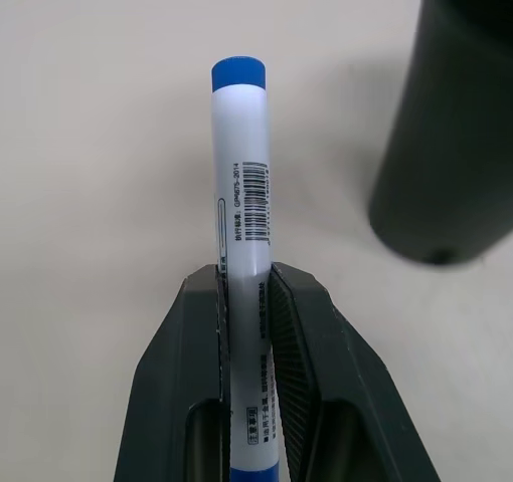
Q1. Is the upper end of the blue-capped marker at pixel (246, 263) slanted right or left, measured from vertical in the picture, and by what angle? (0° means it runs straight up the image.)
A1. 3 deg left

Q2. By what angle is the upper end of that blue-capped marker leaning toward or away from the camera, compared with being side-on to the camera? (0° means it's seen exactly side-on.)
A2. 0 deg

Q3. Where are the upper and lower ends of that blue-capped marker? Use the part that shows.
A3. (236, 57) and (256, 481)

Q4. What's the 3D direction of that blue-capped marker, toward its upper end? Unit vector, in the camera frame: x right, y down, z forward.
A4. [-0.05, -1.00, 0.06]

